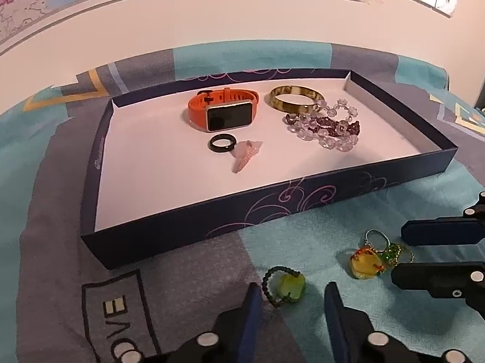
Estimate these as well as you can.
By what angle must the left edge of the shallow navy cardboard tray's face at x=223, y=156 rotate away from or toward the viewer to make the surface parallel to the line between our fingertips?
Turn it away from the viewer by 7 degrees.
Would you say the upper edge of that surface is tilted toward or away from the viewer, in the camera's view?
Away.
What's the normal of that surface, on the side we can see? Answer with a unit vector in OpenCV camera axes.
[0.00, -0.74, -0.68]
